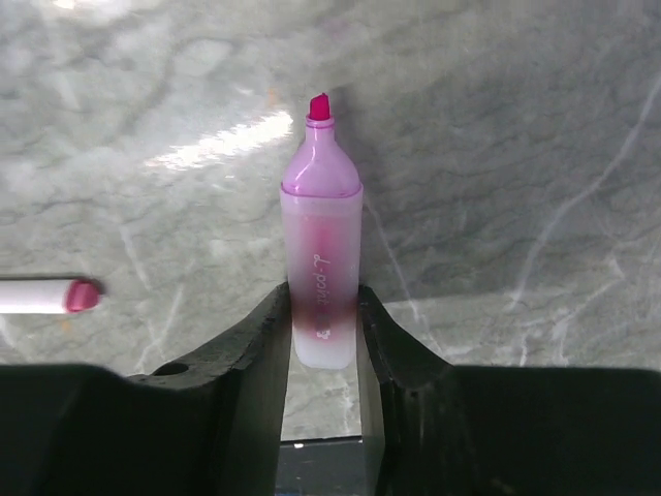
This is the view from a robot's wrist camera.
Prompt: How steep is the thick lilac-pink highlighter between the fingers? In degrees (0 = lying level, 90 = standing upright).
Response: 3 deg.

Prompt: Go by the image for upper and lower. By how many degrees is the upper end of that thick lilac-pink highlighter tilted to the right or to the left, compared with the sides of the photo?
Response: To the left by 2 deg.

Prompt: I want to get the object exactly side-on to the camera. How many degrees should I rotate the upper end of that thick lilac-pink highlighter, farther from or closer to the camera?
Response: Turn it farther from the camera by 36 deg.

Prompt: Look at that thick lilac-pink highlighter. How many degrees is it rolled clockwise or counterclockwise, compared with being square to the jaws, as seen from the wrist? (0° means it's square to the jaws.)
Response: 0 deg.

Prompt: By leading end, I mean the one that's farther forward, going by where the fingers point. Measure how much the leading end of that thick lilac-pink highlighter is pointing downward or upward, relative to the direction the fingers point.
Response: Upward by 74 deg.

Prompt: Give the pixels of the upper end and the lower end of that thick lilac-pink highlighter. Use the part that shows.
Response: (317, 94) and (327, 369)

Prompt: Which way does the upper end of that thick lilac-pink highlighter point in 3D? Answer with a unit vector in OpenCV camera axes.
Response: x=-0.02, y=-0.82, z=-0.57

